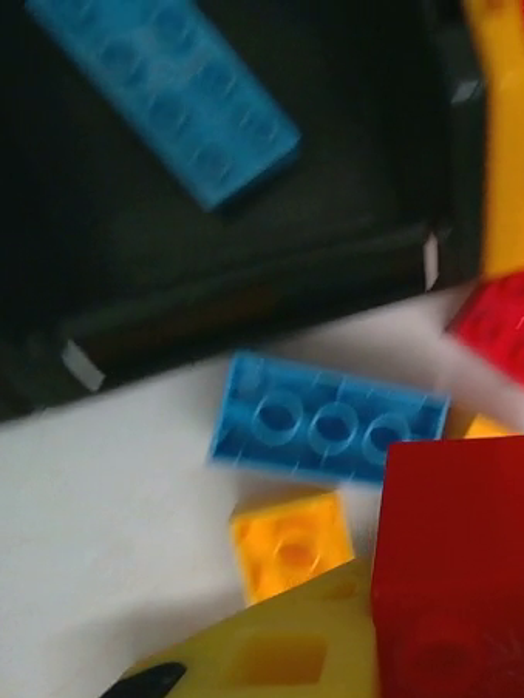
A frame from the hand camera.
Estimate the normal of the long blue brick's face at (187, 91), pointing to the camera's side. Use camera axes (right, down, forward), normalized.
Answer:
x=0.00, y=0.01, z=-1.00
